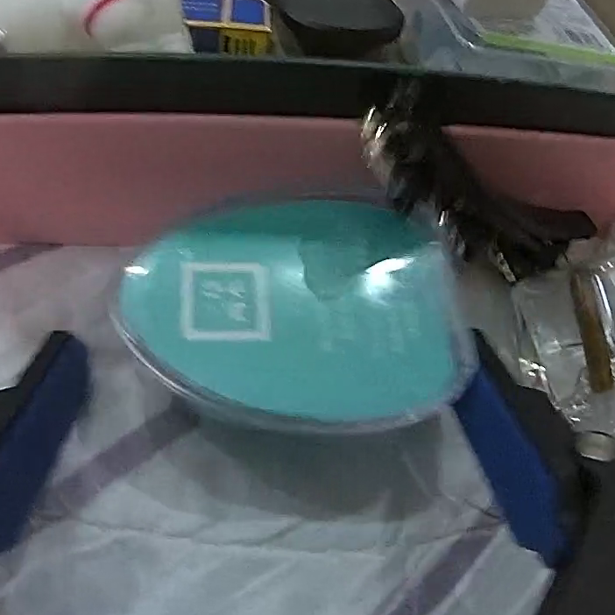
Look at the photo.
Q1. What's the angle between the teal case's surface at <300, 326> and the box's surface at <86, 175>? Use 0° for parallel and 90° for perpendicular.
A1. 89°.

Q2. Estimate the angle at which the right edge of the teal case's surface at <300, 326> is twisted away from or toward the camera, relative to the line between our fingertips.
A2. Away by 4°.

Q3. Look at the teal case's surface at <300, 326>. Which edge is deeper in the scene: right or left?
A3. Right.

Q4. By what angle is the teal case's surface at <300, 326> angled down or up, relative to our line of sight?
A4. Up by 26°.

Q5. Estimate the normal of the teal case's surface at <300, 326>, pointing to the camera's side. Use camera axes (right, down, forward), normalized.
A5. [0.15, -0.47, -0.87]

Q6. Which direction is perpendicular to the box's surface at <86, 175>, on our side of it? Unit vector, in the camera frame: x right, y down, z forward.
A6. [0.12, 0.89, -0.44]

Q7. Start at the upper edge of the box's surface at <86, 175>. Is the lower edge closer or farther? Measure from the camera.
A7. Farther.

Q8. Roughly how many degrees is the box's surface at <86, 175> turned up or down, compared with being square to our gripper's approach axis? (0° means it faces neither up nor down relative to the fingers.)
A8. Down by 36°.

